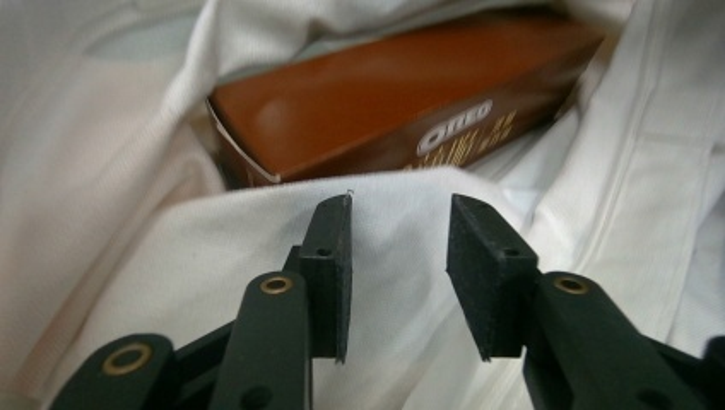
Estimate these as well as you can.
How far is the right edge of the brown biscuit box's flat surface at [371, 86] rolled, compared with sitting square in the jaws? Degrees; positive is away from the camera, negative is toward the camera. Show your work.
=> Normal (right, down, forward): [0.11, -0.61, -0.79]
Line between the fingertips: [1.00, 0.00, 0.00]
Result: 7
